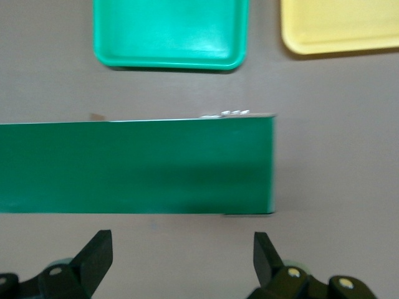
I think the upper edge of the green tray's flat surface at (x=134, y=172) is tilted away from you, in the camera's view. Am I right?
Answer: No
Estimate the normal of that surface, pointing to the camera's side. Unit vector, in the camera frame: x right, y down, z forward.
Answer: (-0.06, 0.13, -0.99)
